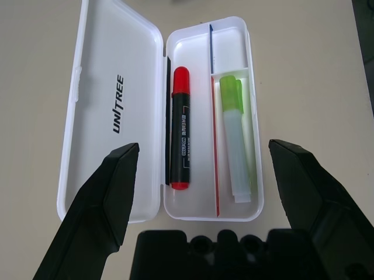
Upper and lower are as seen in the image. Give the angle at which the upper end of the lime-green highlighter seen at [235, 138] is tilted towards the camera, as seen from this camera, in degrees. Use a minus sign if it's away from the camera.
-9
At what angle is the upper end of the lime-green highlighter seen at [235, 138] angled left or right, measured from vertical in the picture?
left by 6 deg
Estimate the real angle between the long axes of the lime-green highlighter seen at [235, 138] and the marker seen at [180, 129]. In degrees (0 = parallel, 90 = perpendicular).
8 deg
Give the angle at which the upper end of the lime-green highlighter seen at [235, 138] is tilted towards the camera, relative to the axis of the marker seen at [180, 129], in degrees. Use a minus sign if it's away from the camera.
8
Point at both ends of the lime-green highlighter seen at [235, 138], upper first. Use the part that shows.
[228, 75] and [241, 202]
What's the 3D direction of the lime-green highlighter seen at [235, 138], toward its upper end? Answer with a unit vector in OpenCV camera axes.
(-0.07, -0.98, 0.17)
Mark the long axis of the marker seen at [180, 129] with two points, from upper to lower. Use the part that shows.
[181, 66] and [179, 189]
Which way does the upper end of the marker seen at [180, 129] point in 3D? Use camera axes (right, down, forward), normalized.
(0.01, -0.96, 0.29)
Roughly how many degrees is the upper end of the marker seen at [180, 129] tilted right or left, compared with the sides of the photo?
right by 1 deg
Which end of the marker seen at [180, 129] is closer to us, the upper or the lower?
lower
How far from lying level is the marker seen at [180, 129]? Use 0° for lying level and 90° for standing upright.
1 deg
